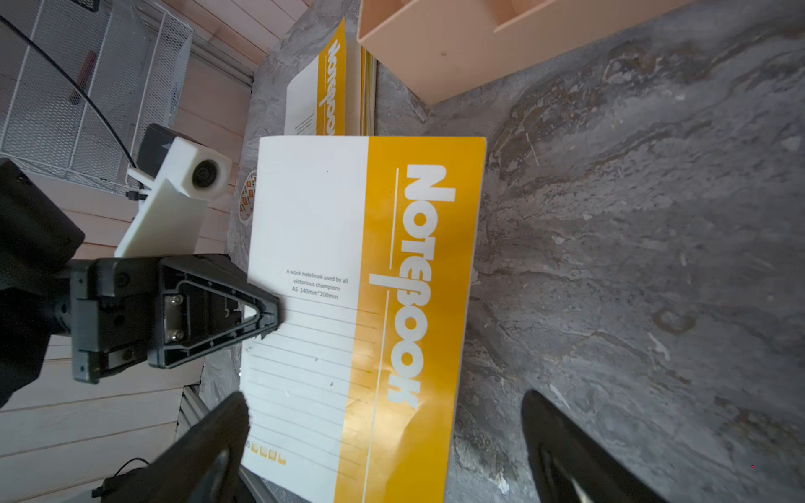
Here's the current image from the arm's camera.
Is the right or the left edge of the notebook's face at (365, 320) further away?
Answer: Left.
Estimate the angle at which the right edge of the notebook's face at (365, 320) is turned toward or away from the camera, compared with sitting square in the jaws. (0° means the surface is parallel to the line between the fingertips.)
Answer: 21 degrees toward.
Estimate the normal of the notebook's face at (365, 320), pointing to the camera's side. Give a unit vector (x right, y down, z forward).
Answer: [-0.31, 0.00, -0.95]
